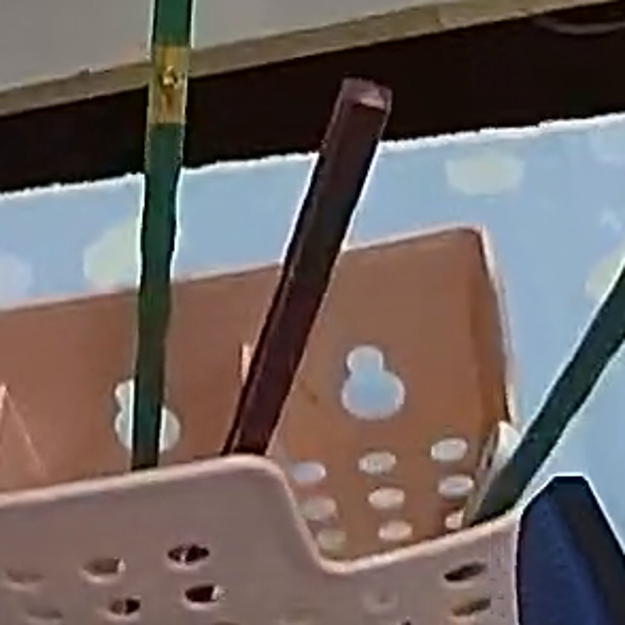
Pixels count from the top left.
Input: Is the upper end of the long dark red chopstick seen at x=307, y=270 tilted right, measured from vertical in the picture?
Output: Yes.
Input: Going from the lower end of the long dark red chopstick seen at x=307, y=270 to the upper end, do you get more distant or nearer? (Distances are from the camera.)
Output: Nearer.
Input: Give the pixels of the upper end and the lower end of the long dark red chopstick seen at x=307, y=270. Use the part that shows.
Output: x=371, y=83 and x=241, y=457
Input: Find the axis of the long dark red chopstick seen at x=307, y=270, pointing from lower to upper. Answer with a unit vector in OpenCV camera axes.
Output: x=0.27, y=-0.74, z=-0.62
